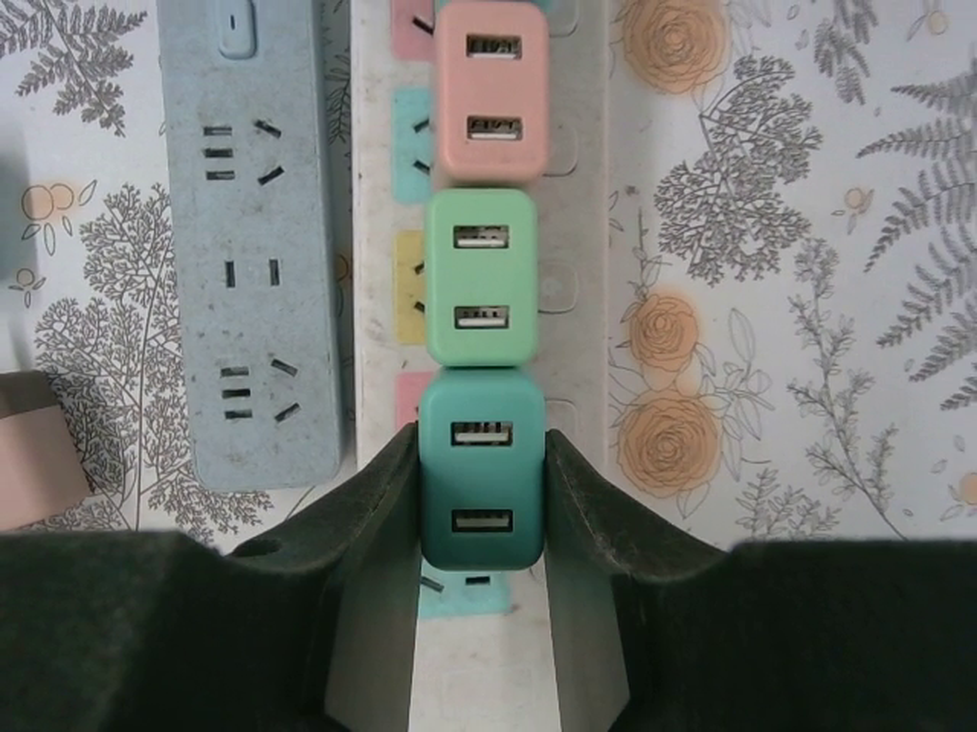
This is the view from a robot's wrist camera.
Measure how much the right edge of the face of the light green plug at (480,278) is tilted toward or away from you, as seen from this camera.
Away by 9 deg.
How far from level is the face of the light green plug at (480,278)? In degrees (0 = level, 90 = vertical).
4 deg.
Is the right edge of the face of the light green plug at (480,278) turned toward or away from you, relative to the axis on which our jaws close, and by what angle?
Away by 11 deg.
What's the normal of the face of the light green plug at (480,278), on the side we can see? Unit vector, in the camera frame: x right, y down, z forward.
[0.18, 0.08, -0.98]
